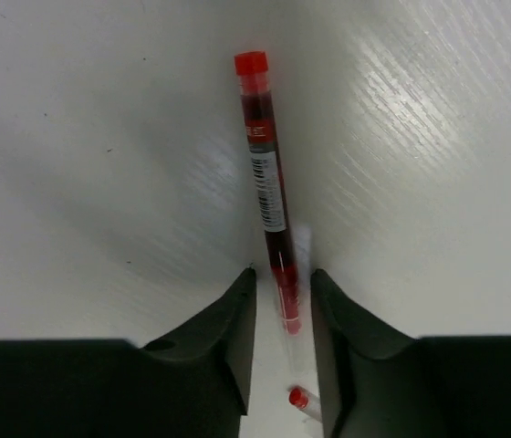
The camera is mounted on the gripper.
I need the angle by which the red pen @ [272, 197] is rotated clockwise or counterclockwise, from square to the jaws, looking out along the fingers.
CCW by 7°
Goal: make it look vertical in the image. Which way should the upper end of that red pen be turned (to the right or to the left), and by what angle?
turn it right by 10°
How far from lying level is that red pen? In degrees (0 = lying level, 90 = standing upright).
1°
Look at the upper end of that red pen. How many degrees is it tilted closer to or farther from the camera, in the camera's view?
closer by 31°
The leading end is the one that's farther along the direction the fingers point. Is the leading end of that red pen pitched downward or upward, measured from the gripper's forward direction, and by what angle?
up by 73°
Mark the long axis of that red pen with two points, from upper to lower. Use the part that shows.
[248, 52] and [295, 334]
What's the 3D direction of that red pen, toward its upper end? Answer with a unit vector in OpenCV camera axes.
(-0.17, -0.85, -0.50)
